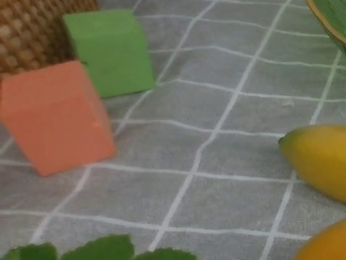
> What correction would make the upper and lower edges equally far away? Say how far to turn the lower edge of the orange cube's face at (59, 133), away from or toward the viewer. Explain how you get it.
Normal (right, down, forward): [0.28, 0.54, -0.80]
Result: turn it toward the viewer by 34°
